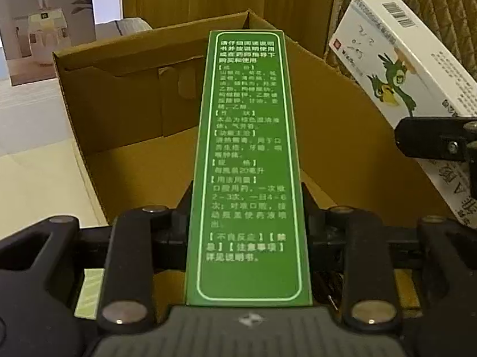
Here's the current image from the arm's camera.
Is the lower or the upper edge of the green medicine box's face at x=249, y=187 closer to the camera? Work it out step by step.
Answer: Normal (right, down, forward): x=0.00, y=-0.58, z=-0.82
Result: Lower
